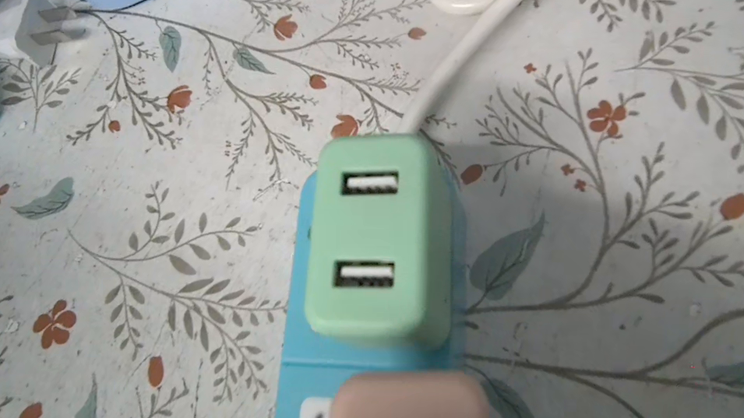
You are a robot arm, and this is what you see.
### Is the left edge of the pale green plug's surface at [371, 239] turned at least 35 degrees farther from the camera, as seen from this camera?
Nope.

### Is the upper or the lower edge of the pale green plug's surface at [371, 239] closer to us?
Lower.

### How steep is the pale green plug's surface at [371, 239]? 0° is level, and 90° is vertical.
1 degree.

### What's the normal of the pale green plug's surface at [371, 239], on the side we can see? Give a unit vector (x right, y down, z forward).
(-0.25, -0.26, -0.93)

